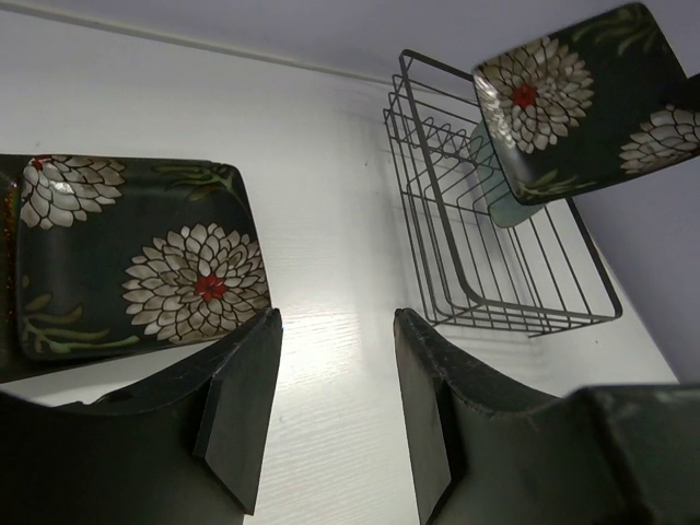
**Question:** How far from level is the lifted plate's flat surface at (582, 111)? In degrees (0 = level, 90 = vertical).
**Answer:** 50 deg

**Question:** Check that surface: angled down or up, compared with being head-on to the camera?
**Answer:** up

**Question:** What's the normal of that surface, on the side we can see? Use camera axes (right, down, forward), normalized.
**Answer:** [-0.32, -0.19, -0.93]

